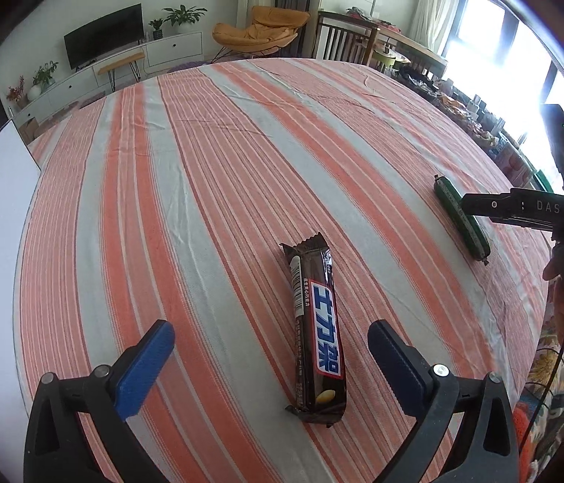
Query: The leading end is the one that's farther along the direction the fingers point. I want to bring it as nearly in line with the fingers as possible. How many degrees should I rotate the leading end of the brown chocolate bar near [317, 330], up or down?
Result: turn it 46° down
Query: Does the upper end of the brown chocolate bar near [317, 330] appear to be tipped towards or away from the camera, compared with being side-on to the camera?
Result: away
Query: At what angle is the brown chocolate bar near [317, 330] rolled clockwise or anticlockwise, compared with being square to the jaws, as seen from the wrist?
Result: 3° anticlockwise
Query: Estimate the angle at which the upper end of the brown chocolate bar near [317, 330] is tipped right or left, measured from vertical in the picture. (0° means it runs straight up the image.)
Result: 5° left
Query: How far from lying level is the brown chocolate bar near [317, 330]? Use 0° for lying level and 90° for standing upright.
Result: 1°
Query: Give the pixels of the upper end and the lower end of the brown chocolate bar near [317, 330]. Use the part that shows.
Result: [306, 234] and [323, 426]
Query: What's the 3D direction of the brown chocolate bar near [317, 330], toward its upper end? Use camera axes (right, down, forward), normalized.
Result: (-0.06, -0.85, 0.53)
